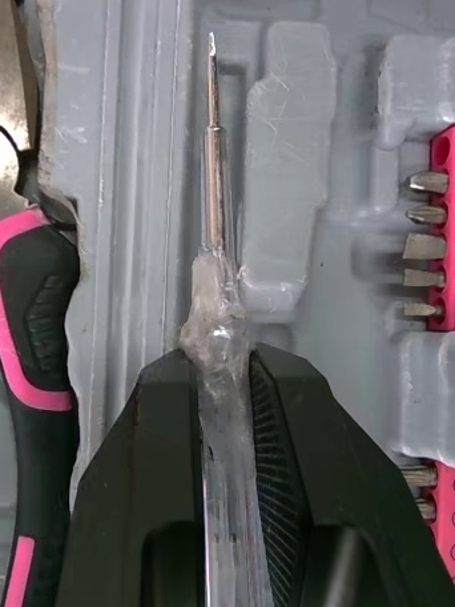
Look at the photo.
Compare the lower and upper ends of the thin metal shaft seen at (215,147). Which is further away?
upper
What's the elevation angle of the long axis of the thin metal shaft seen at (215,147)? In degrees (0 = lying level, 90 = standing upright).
6°
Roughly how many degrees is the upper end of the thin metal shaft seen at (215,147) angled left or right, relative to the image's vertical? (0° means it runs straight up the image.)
1° left
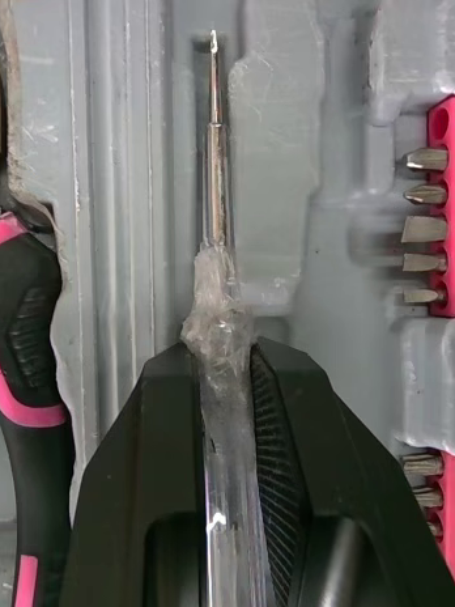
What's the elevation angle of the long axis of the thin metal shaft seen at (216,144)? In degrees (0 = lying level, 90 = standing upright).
3°
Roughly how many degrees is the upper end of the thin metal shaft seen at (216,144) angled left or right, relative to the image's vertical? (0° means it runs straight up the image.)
0°
